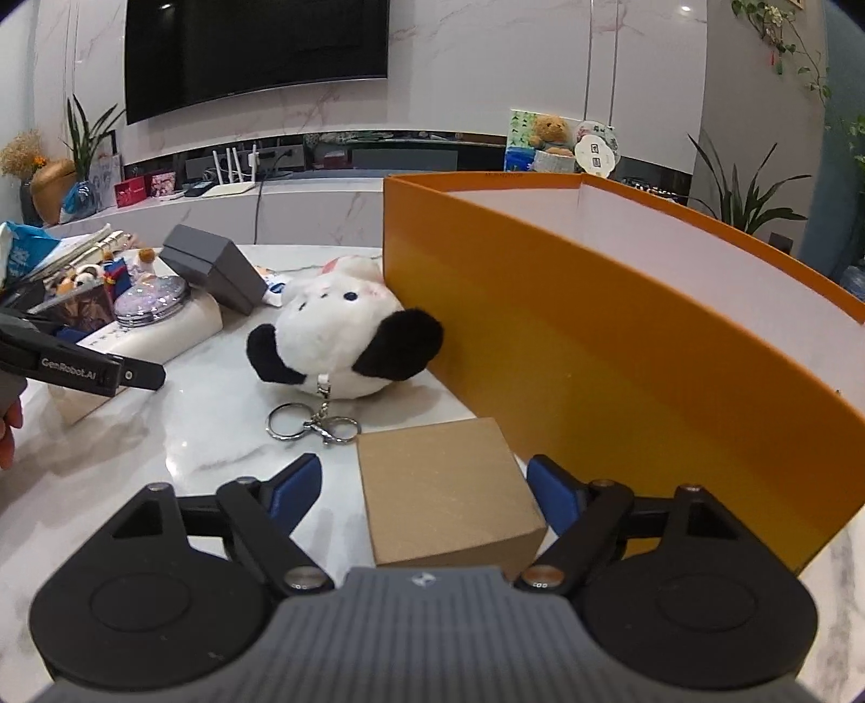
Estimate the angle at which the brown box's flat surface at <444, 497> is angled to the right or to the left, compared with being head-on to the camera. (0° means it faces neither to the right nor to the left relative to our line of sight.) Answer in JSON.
{"direction": "right", "degrees": 4}
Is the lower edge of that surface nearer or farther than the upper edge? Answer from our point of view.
nearer
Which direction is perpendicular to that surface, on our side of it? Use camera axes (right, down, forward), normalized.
x=0.03, y=-0.82, z=-0.57
